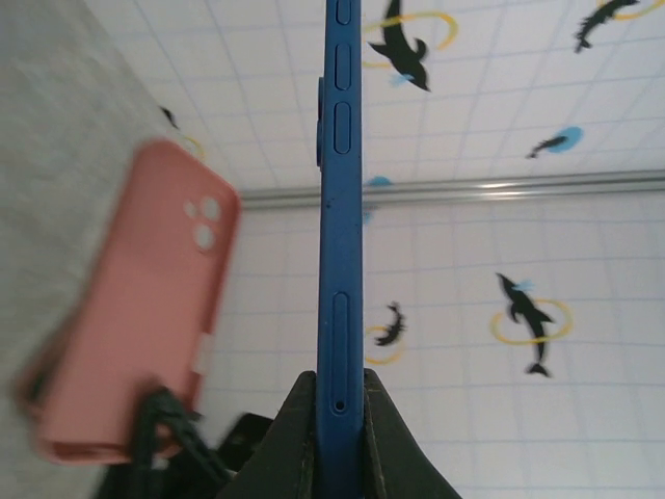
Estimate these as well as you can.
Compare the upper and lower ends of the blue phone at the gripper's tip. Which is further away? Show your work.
Ends: upper (341, 0); lower (339, 498)
Axis, lower to upper (right, down, forward): x=0.01, y=-0.97, z=0.25
Result: Upper.
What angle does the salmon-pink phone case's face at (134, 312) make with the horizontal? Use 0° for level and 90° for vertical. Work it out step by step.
Normal (right, down, forward): x=0.86, y=0.01, z=-0.50
Up: x=0.99, y=-0.04, z=-0.10
Result: 24°.
